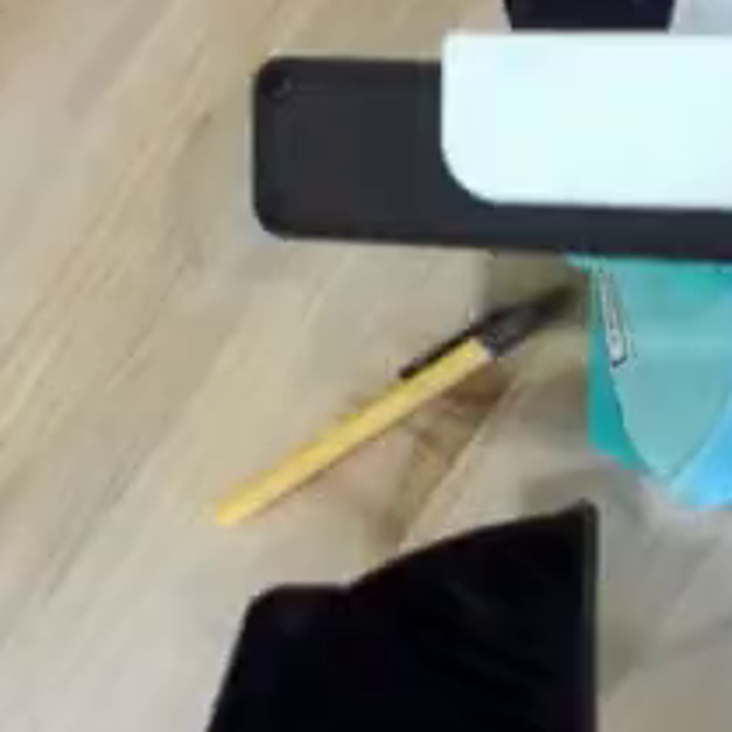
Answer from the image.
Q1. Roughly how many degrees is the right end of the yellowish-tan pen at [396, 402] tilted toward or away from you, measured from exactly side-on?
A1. 9° toward.

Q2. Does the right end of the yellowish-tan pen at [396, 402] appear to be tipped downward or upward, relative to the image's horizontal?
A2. Up.

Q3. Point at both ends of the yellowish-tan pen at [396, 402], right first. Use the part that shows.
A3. [568, 285] and [218, 523]

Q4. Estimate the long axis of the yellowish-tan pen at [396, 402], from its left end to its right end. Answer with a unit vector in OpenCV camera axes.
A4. (0.81, -0.57, -0.15)

